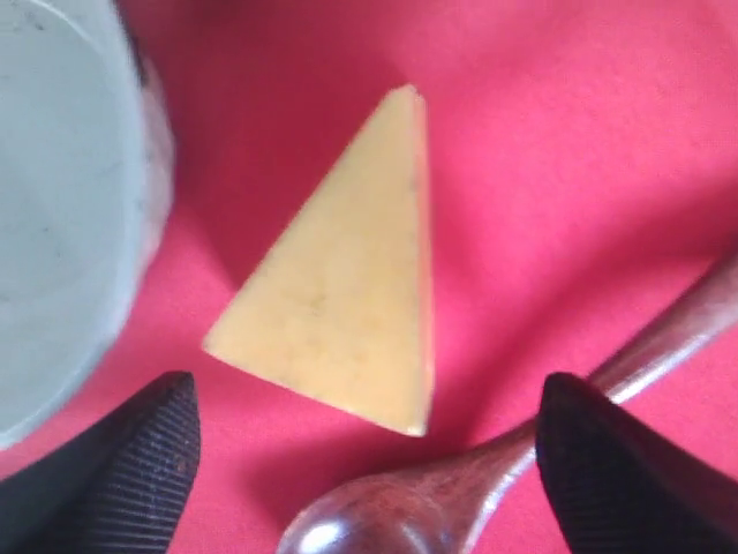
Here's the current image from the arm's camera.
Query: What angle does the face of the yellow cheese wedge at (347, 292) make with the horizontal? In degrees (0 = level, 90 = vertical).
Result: 2°
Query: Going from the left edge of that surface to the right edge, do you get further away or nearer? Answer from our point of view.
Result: nearer
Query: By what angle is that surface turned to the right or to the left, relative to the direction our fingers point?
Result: 11° left
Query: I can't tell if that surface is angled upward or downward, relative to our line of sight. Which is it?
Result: down
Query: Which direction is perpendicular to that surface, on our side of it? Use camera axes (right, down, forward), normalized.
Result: x=-0.17, y=0.20, z=-0.96
